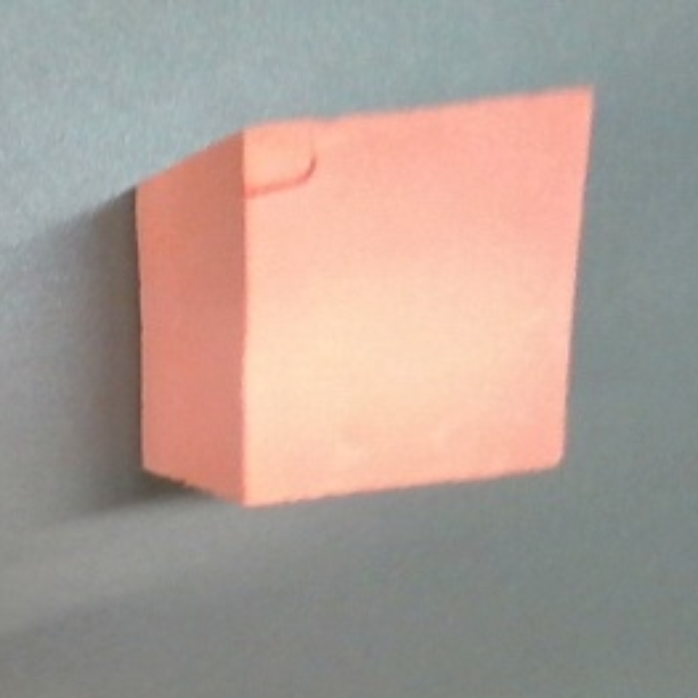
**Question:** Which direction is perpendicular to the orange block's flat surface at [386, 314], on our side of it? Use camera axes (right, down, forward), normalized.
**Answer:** x=0.44, y=0.04, z=-0.90

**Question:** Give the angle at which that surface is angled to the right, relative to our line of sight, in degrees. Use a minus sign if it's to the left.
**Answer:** 28

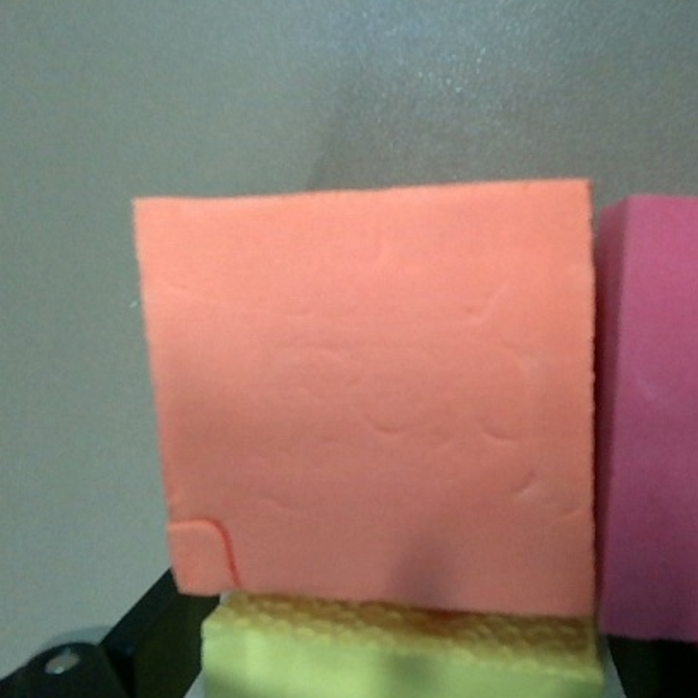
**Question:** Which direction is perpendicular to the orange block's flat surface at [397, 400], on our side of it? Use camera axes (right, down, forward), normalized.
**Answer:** x=-0.29, y=0.15, z=-0.95

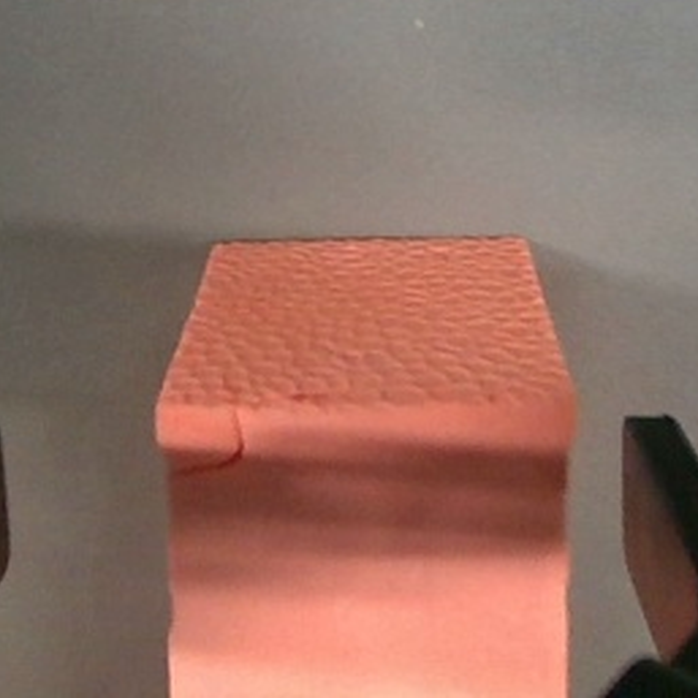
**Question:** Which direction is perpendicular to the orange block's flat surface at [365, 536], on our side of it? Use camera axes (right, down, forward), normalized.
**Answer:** x=-0.01, y=0.45, z=-0.89

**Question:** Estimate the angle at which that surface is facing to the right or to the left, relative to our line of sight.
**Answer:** 0°.

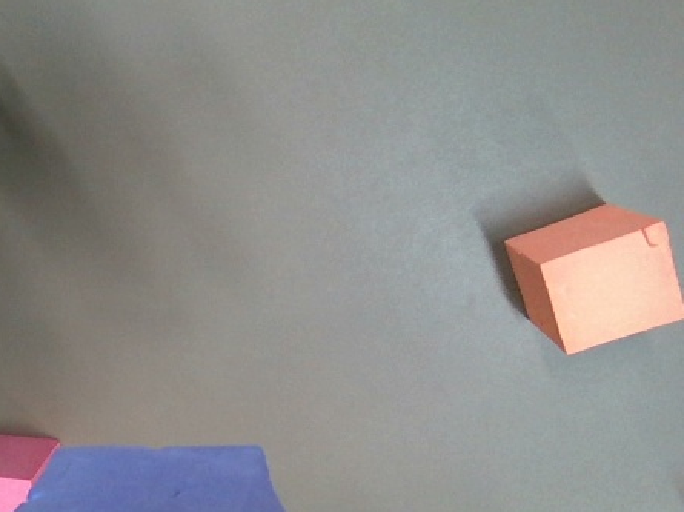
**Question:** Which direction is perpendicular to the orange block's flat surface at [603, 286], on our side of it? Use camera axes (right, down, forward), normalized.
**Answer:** x=0.07, y=0.23, z=-0.97

